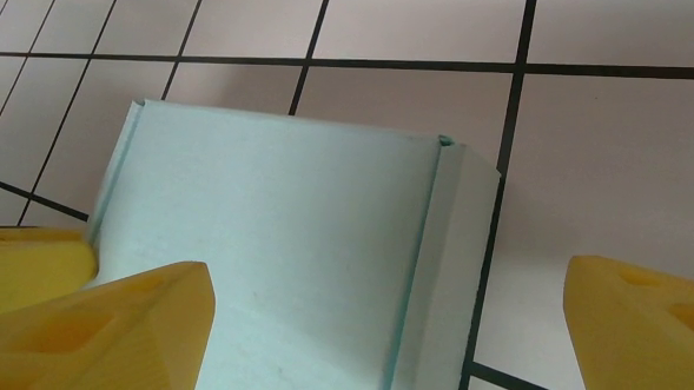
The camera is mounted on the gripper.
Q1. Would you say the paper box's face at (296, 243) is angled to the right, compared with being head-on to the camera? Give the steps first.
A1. Normal (right, down, forward): [-0.54, -0.17, -0.83]
Result: No

